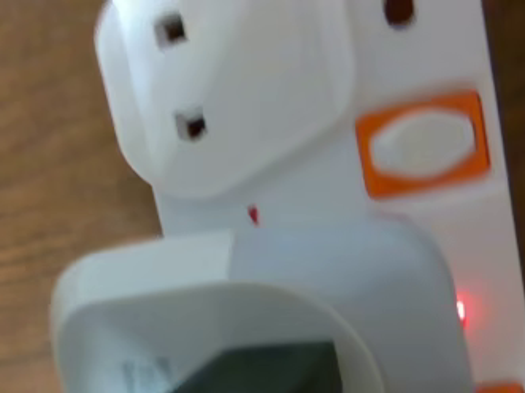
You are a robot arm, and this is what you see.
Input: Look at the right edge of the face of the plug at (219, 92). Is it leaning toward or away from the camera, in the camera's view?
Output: toward
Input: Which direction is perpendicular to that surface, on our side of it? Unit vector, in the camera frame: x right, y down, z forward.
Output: x=-0.20, y=0.05, z=-0.98
